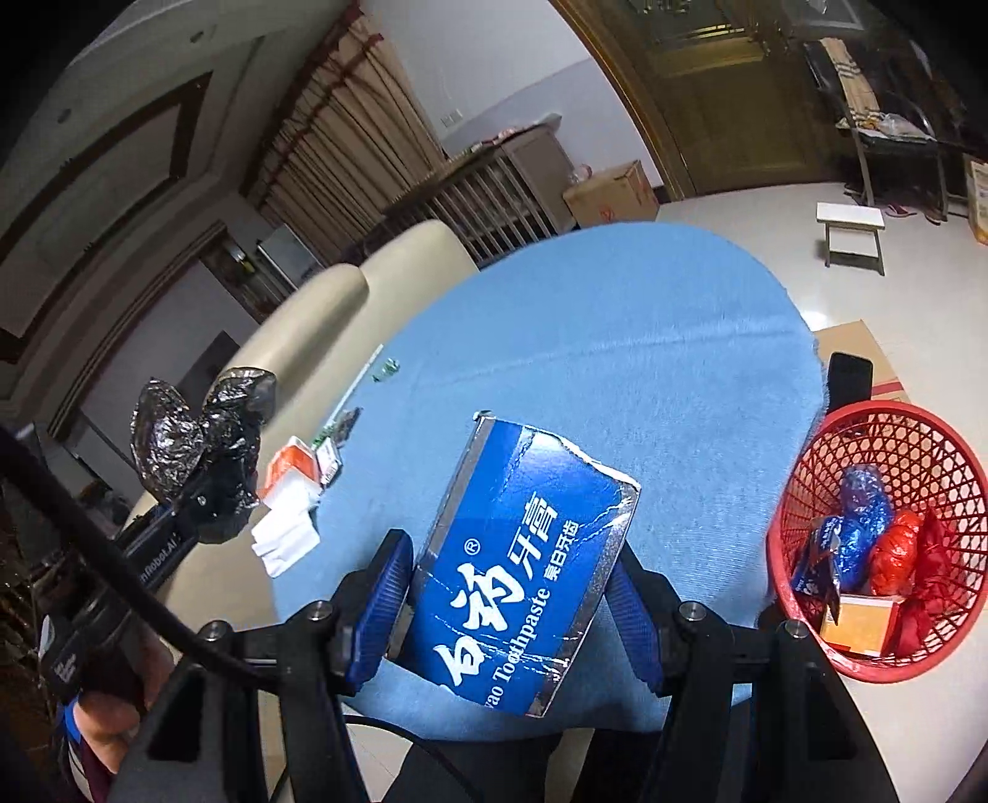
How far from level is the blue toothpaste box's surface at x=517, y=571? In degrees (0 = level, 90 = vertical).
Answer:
41°
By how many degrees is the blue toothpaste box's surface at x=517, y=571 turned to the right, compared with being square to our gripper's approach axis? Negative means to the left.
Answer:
-7
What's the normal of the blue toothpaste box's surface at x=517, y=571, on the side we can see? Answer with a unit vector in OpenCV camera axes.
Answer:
x=-0.12, y=-0.30, z=-0.95
